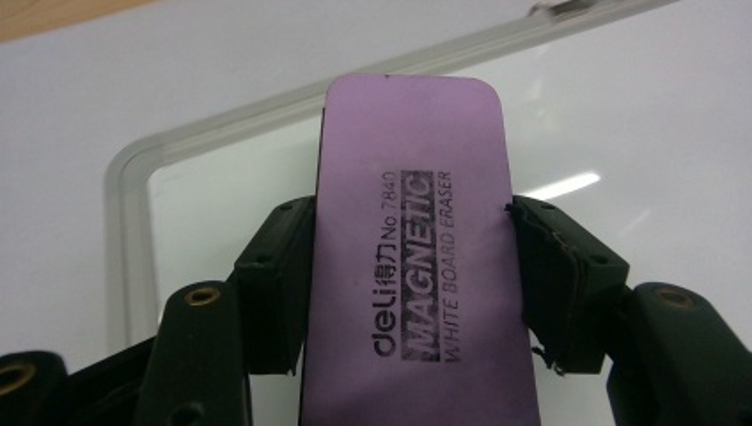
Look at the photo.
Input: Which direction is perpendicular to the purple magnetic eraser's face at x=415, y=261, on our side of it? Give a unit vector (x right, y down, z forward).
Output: x=0.02, y=-0.38, z=-0.93
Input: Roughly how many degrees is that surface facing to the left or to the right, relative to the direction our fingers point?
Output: 1° right
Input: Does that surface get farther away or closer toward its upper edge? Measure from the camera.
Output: Farther away
